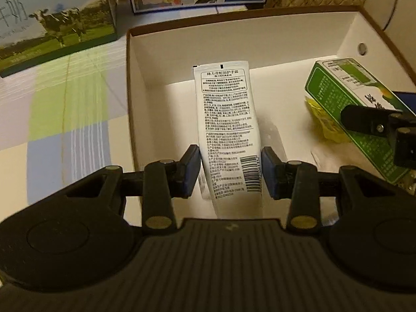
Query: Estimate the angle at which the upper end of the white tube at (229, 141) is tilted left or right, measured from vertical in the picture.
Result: 6° left
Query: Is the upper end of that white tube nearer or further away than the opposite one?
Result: further away
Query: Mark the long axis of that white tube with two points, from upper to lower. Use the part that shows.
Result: (220, 62) and (238, 220)
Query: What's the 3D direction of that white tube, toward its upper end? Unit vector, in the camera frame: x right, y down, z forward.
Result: (-0.07, -0.96, 0.28)
